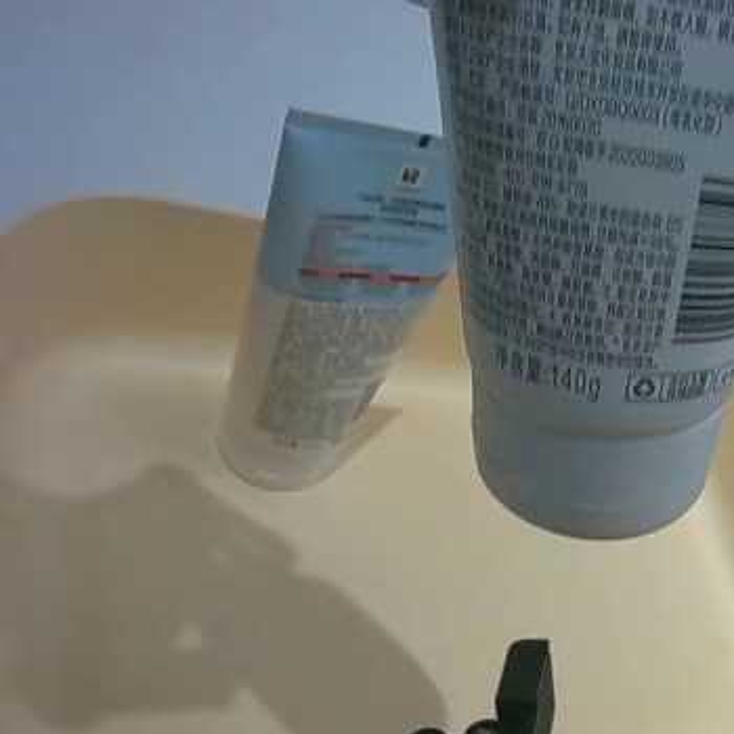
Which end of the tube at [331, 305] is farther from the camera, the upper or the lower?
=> lower
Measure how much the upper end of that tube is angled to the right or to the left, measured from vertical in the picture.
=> 19 deg right
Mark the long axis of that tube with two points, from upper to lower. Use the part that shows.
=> [396, 117] and [269, 488]
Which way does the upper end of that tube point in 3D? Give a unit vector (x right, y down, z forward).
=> (0.28, -0.68, -0.68)
